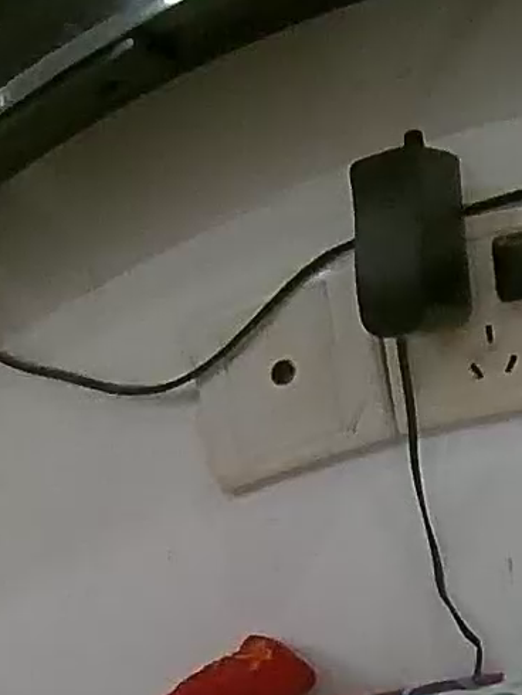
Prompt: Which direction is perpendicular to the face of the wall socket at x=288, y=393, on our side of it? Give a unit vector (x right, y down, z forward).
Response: x=-0.45, y=0.09, z=-0.89

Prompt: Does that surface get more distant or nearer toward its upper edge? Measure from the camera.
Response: nearer

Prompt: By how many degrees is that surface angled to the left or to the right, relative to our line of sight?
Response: to the left by 25 degrees

